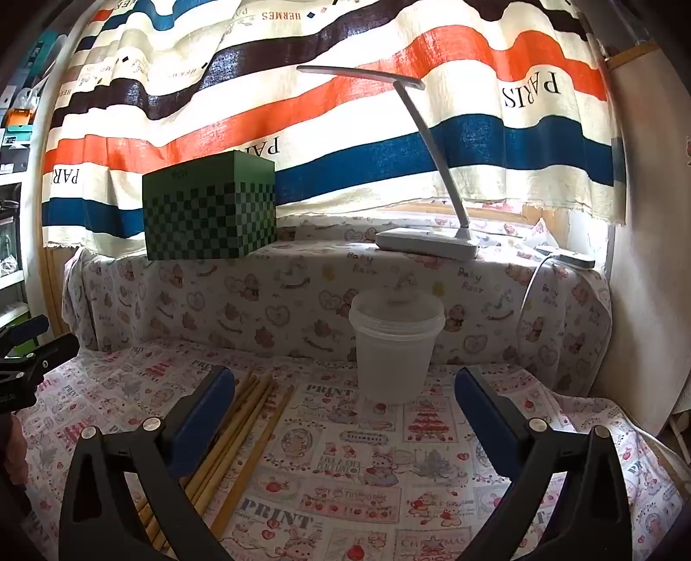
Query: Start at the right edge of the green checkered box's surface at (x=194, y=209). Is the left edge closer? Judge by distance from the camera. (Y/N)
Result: N
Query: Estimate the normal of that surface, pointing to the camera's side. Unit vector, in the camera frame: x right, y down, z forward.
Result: x=-0.12, y=0.30, z=-0.95
